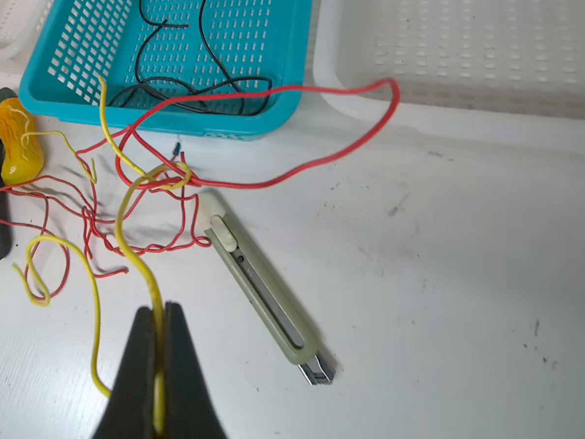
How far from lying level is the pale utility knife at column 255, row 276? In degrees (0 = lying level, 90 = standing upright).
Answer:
1 degree
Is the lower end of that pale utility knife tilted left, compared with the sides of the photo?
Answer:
no
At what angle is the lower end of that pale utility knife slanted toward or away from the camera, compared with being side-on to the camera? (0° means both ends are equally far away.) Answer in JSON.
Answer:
{"direction": "toward", "degrees": 5}
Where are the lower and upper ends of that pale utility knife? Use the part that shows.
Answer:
column 327, row 385 and column 199, row 193
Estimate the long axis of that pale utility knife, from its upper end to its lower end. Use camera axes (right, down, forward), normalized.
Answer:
(0.62, 0.78, -0.13)
